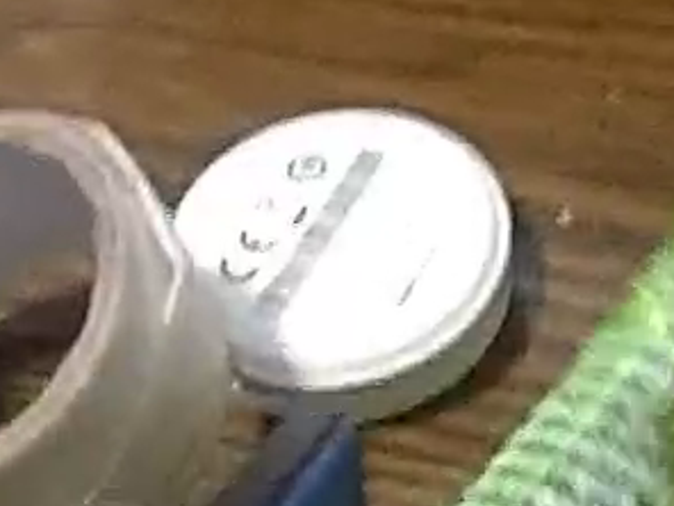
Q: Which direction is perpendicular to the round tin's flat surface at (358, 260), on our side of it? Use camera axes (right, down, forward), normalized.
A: x=-0.16, y=-0.61, z=-0.78
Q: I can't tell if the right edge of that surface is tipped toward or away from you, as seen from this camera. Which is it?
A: Toward me.
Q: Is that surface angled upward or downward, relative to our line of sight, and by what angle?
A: Upward by 38 deg.
